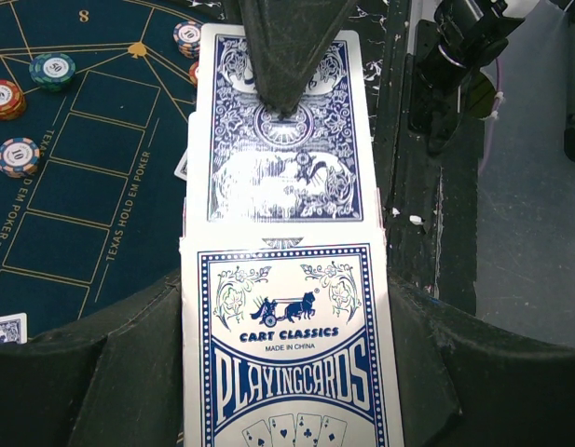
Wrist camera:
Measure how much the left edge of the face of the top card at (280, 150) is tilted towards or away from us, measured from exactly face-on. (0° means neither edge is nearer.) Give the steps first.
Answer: Normal (right, down, forward): [0.04, -0.30, -0.95]
Result: 1 degree towards us
